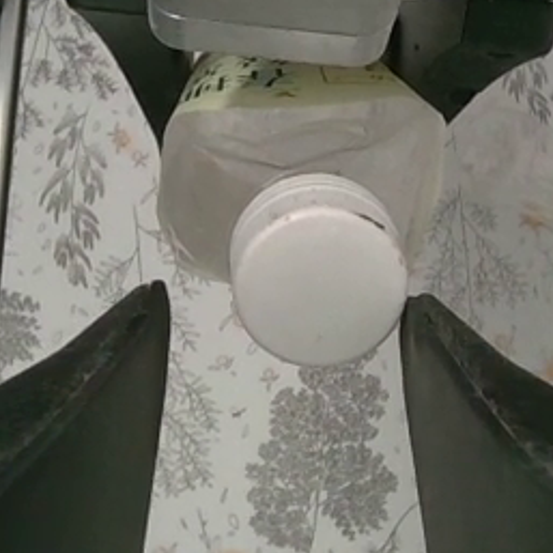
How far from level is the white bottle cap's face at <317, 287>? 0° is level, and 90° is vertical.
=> 36°
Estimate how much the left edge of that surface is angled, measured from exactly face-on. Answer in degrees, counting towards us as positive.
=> 5
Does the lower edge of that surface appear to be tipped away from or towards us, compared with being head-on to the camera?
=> away
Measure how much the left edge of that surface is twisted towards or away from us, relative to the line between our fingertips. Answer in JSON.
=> {"direction": "towards", "degrees": 3}
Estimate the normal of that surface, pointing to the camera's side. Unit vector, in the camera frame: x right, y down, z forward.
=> (0.04, 0.41, -0.91)
